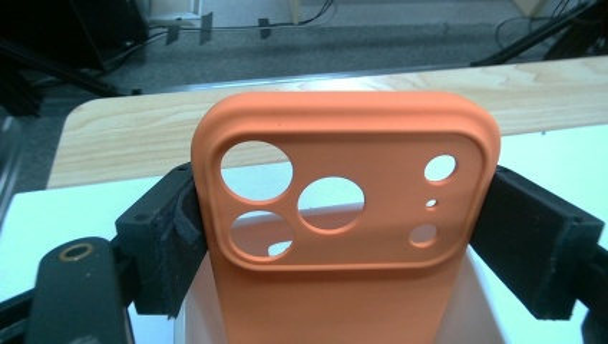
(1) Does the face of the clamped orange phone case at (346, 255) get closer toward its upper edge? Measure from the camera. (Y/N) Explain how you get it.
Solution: Normal (right, down, forward): (0.04, 0.48, -0.88)
Result: Y
